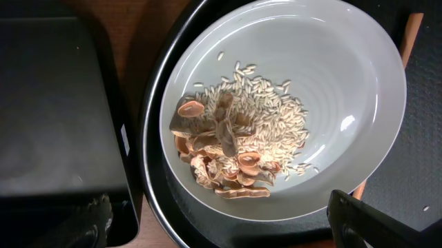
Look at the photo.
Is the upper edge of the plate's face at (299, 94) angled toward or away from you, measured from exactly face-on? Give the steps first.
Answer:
Normal (right, down, forward): [0.08, 0.40, -0.91]
Result: toward
